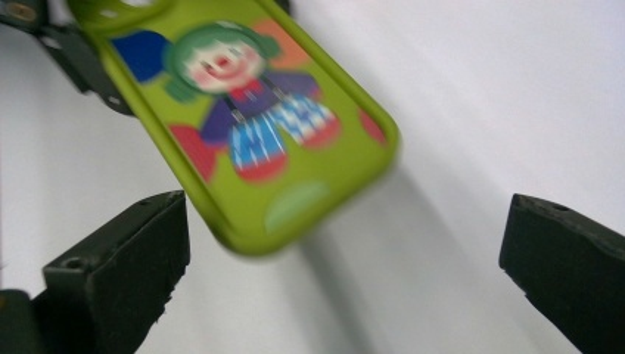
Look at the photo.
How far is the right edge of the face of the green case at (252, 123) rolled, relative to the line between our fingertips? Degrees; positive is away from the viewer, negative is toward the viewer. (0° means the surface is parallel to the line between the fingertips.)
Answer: 2
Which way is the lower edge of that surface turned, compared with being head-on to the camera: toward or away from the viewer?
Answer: Toward the viewer
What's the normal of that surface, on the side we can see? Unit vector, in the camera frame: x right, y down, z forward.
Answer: x=0.04, y=-0.40, z=-0.92
